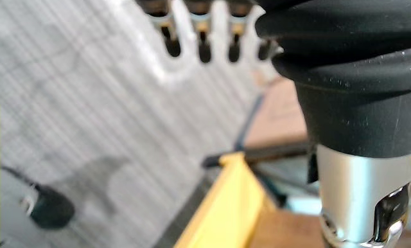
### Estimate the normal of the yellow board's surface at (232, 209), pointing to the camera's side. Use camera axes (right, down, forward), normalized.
[0.57, -0.24, -0.79]

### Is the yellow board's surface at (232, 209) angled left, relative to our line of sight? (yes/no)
No

